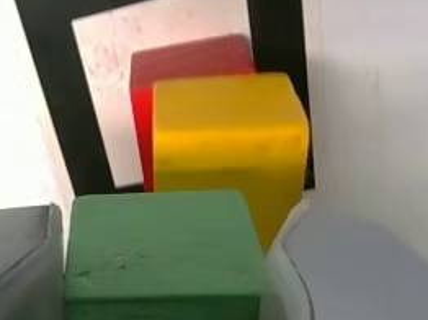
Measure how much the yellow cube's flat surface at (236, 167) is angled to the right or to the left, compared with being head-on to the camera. 6° right
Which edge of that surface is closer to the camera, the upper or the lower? Upper
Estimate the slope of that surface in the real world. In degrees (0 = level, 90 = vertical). 3°
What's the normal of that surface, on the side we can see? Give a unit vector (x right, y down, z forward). (0.07, 0.41, -0.91)
